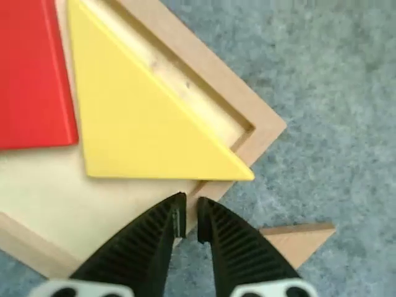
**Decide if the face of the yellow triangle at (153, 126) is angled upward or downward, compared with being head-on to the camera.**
downward

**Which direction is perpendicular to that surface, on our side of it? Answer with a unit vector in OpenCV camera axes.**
[-0.07, 0.23, -0.97]

